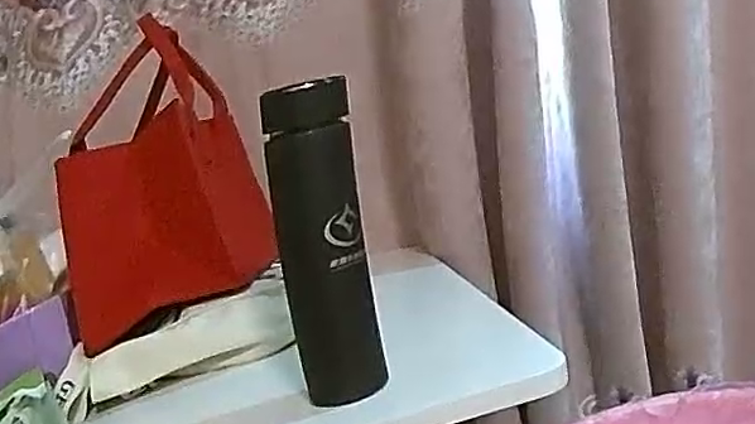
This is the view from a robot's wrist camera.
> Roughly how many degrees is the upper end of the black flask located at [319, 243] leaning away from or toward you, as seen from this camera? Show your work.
Ends: upper [298, 81]; lower [354, 403]
Axis, lower to upper (right, down, forward): [-0.19, -0.97, -0.12]
Result: 9 deg toward
